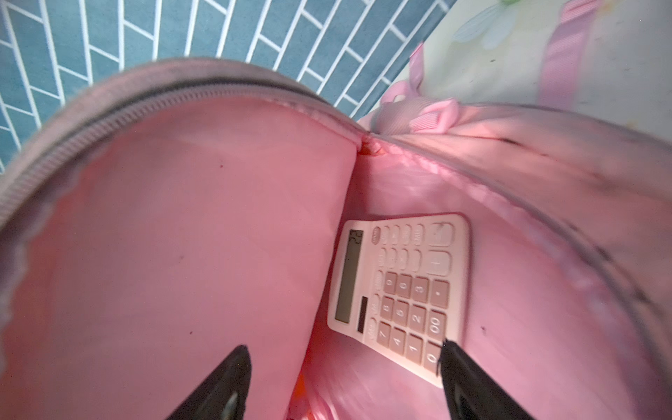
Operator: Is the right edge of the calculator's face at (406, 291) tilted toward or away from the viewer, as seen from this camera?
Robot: toward the viewer
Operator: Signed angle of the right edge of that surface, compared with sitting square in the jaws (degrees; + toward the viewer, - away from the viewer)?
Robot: 54
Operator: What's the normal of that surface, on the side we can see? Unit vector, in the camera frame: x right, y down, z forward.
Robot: (-0.82, -0.28, -0.51)
